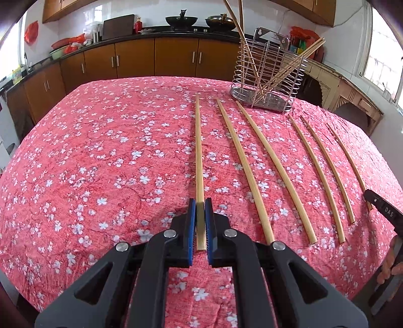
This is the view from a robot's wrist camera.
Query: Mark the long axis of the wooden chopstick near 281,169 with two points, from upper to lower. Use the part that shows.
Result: 236,101 and 314,243
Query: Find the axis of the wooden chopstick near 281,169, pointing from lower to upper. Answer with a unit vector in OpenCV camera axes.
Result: [-0.15, -0.74, 0.65]
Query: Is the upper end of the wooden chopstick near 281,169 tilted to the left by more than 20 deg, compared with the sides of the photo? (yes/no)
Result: yes
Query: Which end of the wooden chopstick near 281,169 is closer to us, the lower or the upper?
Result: lower
